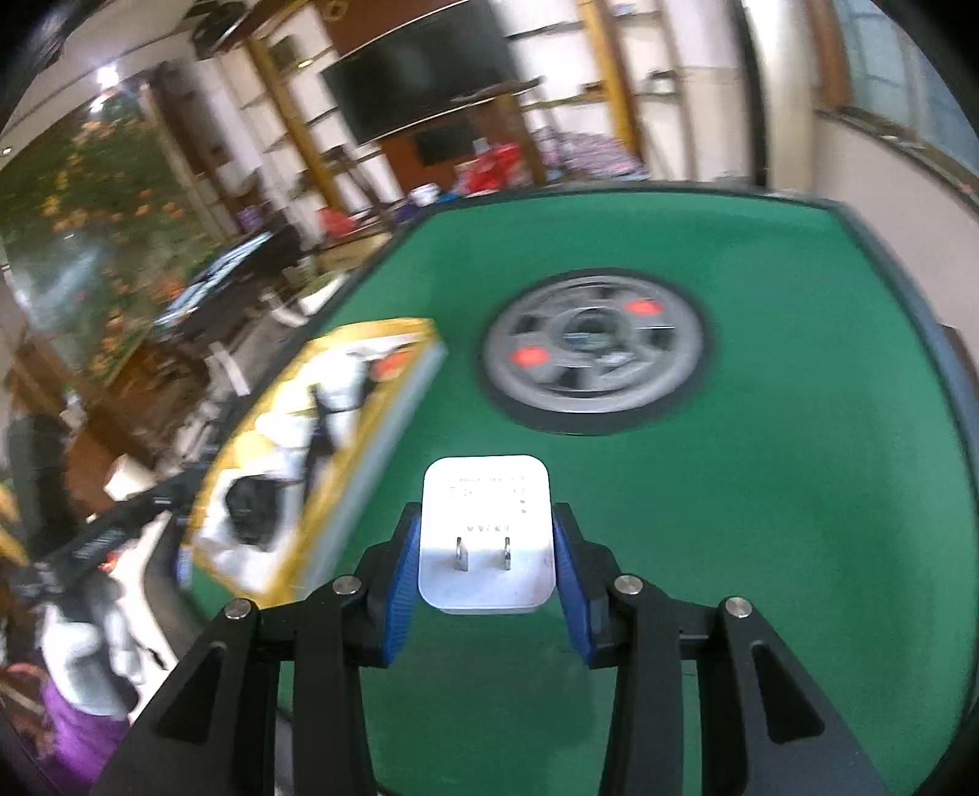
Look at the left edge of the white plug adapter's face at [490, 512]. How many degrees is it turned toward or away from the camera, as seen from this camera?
6° away
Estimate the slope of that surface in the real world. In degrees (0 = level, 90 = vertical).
12°
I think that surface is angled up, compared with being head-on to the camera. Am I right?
Yes
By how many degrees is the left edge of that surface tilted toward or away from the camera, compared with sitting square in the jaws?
6° away
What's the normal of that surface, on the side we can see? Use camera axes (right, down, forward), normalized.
x=-0.10, y=-0.60, z=-0.79
